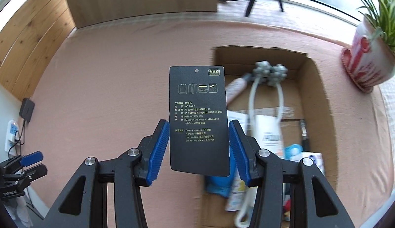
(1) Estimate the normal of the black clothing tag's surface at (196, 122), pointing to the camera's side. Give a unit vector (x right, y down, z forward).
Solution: x=0.00, y=-0.09, z=-1.00
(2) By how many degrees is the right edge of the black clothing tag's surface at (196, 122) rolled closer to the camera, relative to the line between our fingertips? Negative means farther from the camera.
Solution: 0
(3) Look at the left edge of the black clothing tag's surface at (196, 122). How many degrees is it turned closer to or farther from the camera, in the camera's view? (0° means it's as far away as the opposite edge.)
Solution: 0°
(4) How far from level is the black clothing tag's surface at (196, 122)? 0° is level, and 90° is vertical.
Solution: 16°
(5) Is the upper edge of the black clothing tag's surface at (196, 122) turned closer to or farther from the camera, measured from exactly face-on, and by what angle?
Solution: 2° farther from the camera
